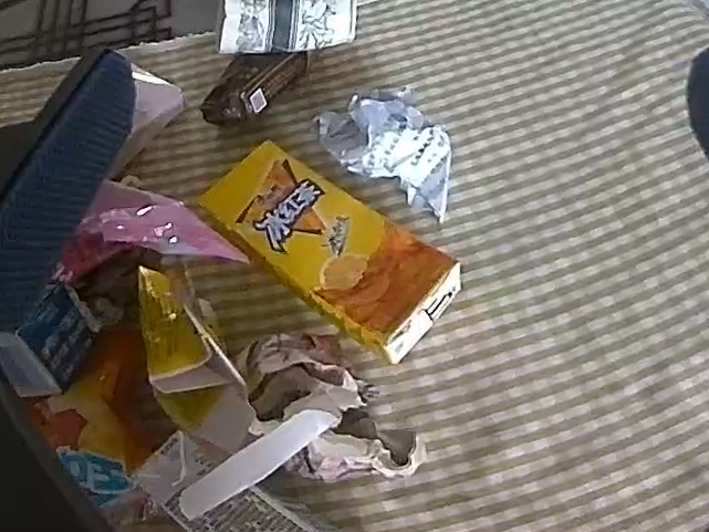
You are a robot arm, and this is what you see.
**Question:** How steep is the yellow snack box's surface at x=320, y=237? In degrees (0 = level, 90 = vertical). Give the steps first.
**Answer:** Normal (right, down, forward): (-0.16, -0.41, -0.90)
Up: (-0.17, -0.43, -0.89)
Result: 1°

